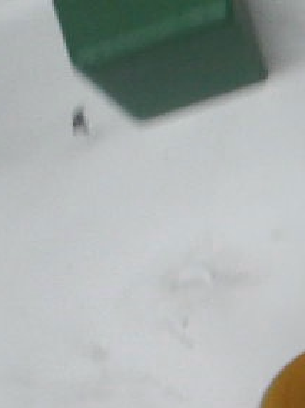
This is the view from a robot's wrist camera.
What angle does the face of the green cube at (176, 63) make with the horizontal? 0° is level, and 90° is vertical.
90°
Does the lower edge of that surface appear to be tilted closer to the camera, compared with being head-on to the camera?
no
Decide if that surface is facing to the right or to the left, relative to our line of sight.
to the right
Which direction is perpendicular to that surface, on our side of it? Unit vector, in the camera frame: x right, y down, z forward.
x=0.24, y=0.91, z=-0.33
